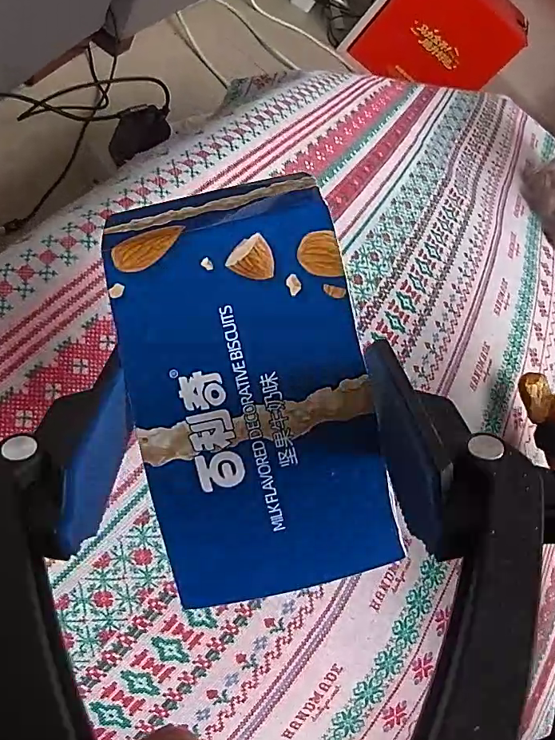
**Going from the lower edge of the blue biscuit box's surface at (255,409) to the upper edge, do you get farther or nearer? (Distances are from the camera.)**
nearer

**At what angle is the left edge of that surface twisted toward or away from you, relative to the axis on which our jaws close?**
1° toward me

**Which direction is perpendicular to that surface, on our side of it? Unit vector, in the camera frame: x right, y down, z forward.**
(0.09, 0.07, -0.99)

